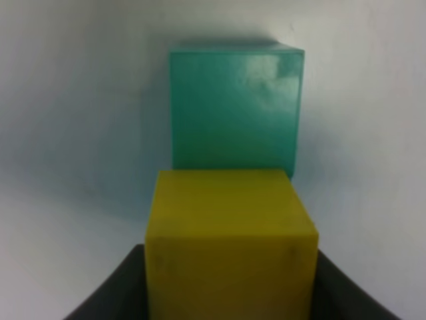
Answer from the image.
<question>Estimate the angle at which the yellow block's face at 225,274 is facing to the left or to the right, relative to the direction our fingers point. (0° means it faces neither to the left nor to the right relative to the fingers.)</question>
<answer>4 degrees right</answer>
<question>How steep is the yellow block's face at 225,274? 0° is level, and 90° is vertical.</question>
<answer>4 degrees</answer>
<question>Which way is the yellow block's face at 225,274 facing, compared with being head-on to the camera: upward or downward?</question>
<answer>Down</answer>
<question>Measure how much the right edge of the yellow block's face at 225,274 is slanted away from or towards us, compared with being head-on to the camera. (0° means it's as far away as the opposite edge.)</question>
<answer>6 degrees away</answer>
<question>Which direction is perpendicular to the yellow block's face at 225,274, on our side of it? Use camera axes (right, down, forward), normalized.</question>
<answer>(0.06, 0.30, -0.95)</answer>
